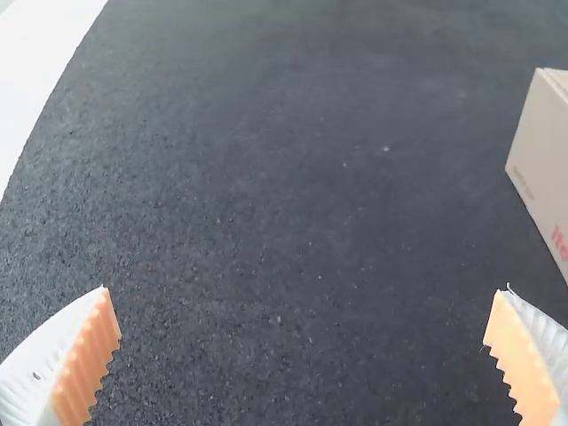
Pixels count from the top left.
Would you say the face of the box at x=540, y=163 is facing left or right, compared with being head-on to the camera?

Left

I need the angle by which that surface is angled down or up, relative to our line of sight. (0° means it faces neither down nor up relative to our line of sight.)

5 deg down

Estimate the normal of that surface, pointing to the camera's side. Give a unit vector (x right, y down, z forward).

x=-0.99, y=0.09, z=-0.06

